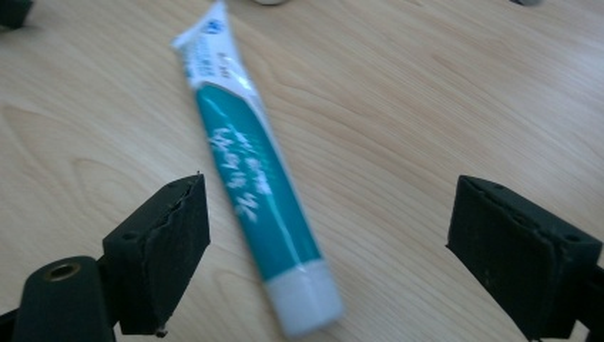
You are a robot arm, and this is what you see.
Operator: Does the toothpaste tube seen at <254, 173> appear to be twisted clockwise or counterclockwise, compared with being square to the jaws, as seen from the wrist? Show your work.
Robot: Ends: upper <191, 8>; lower <314, 329>
Axis, lower to upper (right, down, forward): (-0.38, -0.85, 0.37)
Fingers: (-0.01, -0.31, 0.95)
Result: Counterclockwise
